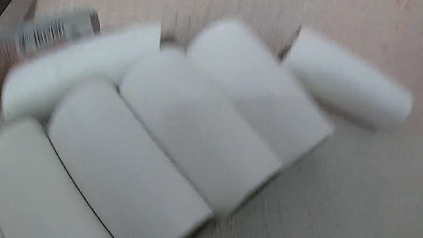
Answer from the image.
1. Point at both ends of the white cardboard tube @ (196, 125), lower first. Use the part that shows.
(255, 191) and (140, 61)
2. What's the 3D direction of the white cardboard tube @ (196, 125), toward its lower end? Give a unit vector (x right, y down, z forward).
(0.63, 0.71, -0.31)
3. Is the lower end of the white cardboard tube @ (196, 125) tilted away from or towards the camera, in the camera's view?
towards the camera
